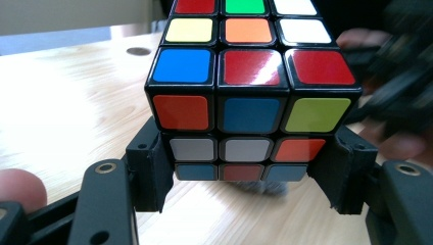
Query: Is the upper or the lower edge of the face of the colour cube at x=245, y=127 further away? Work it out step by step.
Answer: Normal (right, down, forward): (-0.03, 0.76, -0.65)
Result: the lower edge
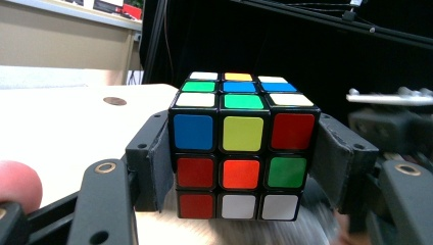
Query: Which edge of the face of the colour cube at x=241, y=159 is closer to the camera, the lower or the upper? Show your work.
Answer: Normal (right, down, forward): (-0.01, 0.36, -0.93)
Result: the upper edge
